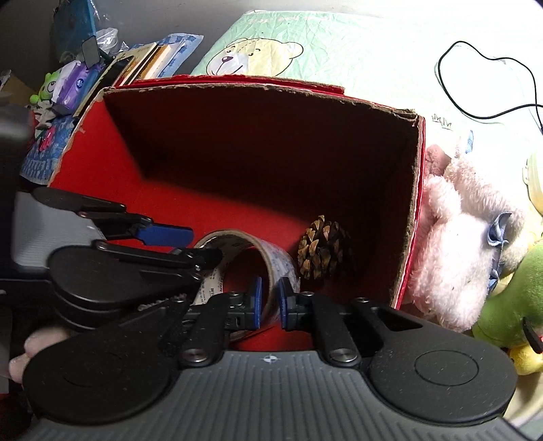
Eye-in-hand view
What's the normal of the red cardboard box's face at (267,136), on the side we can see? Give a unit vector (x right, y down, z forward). [-0.35, 0.89, -0.31]
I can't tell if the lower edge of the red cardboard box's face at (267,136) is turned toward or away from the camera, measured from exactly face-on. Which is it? away
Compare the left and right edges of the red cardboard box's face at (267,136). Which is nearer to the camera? right
